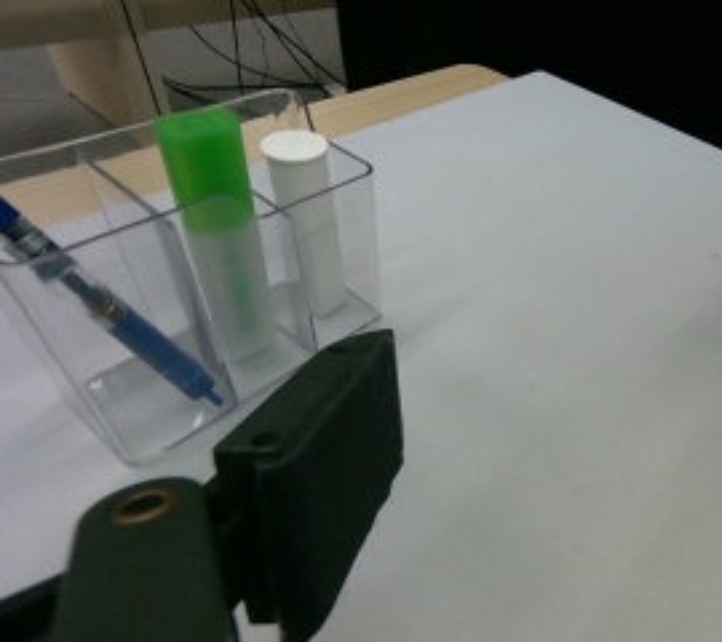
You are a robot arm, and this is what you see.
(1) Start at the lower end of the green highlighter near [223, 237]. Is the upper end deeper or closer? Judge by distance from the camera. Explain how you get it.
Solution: Ends: upper [191, 106]; lower [252, 357]
Axis, lower to upper (right, down, forward): x=-0.06, y=-0.77, z=-0.63
Result: closer
